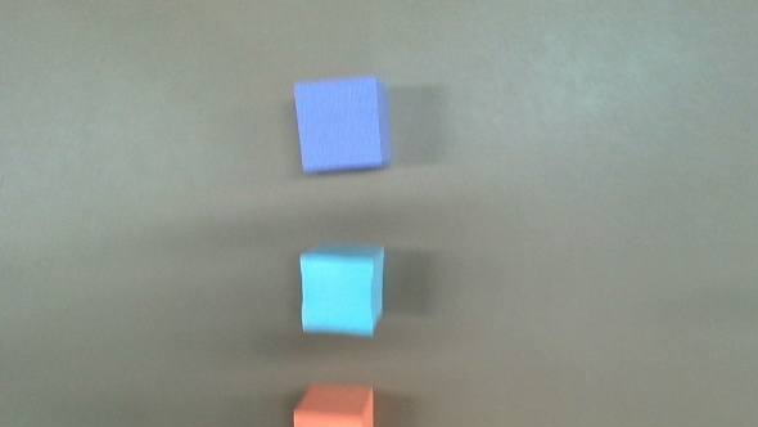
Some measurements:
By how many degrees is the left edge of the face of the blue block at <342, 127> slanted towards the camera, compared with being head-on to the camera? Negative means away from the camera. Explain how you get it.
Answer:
Normal (right, down, forward): x=-0.17, y=0.17, z=-0.97
Result: -14
